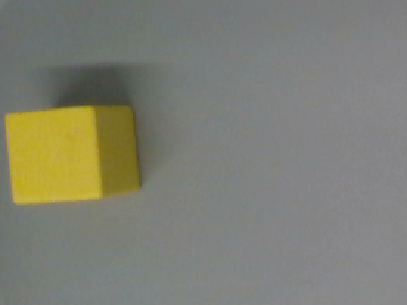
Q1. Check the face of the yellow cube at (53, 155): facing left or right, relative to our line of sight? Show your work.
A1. Normal (right, down, forward): (-0.29, 0.05, -0.95)
Result: Left

